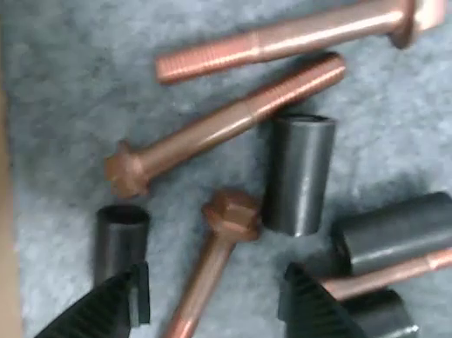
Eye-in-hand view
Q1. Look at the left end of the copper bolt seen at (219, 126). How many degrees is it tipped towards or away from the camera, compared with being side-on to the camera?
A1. 4 deg towards

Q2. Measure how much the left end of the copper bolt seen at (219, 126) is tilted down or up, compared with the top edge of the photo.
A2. 27 deg down

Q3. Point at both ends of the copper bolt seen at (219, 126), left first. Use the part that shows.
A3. (110, 183) and (343, 61)

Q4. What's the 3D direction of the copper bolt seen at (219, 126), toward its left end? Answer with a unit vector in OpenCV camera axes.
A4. [-0.89, 0.45, -0.04]

